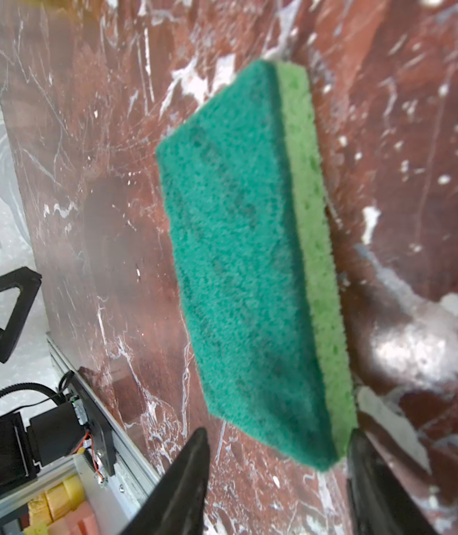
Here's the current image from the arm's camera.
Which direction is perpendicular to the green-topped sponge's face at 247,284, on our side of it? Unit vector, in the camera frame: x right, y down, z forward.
(-0.79, 0.18, -0.59)

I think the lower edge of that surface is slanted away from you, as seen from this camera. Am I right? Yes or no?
Yes

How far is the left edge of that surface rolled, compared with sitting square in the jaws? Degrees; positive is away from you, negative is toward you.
45

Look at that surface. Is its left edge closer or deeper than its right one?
Deeper

